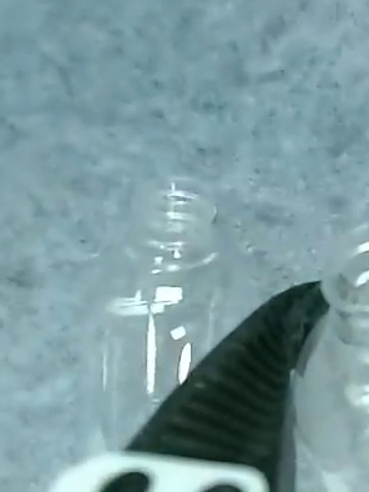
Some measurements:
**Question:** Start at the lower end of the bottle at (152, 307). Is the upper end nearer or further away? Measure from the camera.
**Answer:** nearer

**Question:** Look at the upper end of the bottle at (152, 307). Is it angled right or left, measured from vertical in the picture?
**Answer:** right

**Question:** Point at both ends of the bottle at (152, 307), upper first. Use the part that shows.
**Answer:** (186, 178) and (114, 454)

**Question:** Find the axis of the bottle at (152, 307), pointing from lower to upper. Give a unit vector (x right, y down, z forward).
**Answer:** (0.20, -0.82, -0.53)

